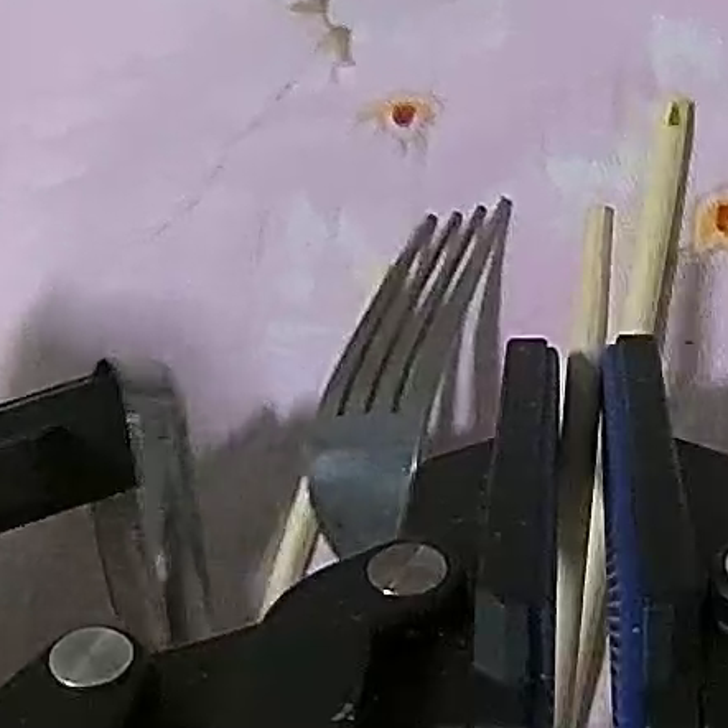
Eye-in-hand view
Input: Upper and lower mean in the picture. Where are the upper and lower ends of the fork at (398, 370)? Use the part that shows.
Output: (475, 188) and (323, 551)
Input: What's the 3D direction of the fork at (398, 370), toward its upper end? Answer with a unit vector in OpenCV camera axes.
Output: [0.38, -0.84, 0.39]
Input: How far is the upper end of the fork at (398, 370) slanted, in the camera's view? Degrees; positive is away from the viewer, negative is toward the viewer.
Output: 24
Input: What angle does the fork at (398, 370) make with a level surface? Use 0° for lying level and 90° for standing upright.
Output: 15°.
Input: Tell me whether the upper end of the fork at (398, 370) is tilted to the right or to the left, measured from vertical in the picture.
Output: Right.
